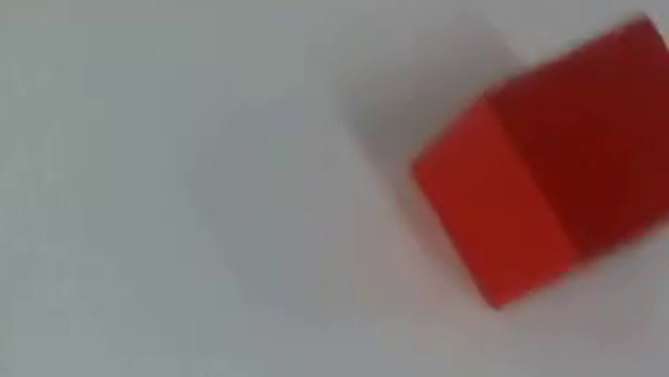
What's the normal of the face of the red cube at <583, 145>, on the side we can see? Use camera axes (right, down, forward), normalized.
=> x=0.28, y=-0.32, z=-0.90
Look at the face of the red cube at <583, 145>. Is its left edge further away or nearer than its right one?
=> nearer
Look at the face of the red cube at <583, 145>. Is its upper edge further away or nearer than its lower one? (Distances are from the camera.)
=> further away
